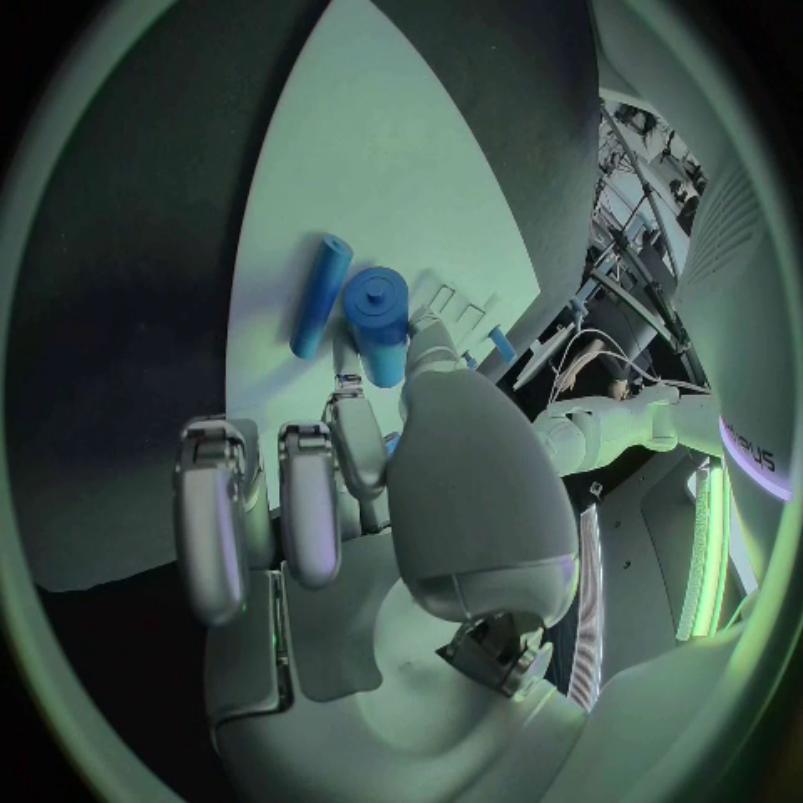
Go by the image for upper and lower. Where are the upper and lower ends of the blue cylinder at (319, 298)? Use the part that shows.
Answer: (341, 240) and (299, 356)
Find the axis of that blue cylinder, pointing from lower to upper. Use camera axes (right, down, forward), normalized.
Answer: [0.55, -0.61, -0.57]
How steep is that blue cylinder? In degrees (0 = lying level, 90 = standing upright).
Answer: 0 degrees
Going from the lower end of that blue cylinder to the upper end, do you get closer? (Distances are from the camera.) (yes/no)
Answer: yes
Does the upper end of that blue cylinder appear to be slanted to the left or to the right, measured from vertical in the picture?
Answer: right
